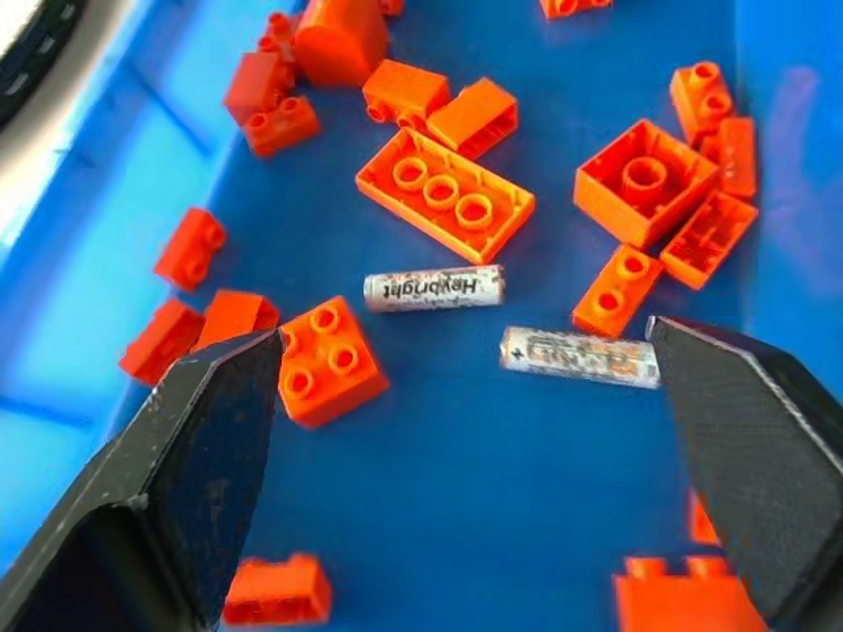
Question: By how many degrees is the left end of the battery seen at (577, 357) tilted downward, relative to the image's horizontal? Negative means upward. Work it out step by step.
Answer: Ends: left (500, 347); right (661, 368)
Result: -7

